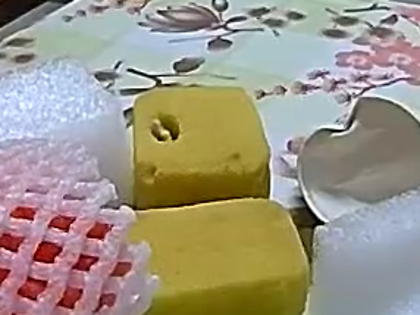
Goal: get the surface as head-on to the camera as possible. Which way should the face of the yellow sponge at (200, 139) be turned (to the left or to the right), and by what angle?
turn it 1 degree right
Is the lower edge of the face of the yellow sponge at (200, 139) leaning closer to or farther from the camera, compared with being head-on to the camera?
closer
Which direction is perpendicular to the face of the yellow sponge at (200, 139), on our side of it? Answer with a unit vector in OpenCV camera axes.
x=0.00, y=-0.83, z=-0.56
